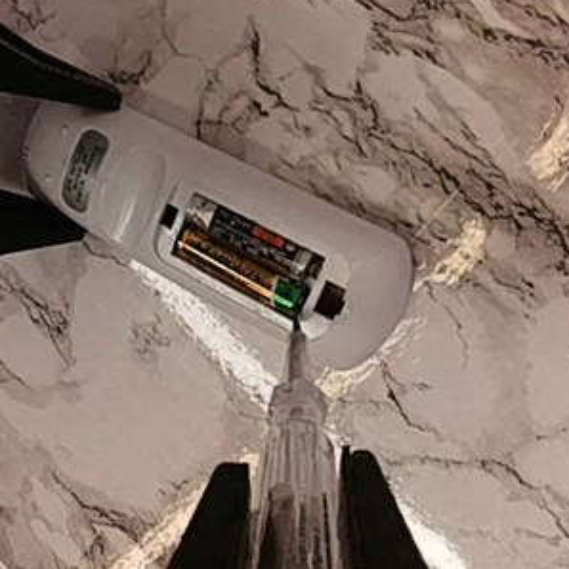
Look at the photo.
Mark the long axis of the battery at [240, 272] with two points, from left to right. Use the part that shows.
[177, 237] and [303, 305]
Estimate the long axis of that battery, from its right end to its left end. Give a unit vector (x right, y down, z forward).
x=-0.86, y=-0.45, z=0.25
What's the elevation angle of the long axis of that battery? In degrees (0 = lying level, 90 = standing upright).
0 degrees
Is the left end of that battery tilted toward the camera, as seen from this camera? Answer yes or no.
no
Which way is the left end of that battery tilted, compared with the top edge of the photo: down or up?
up
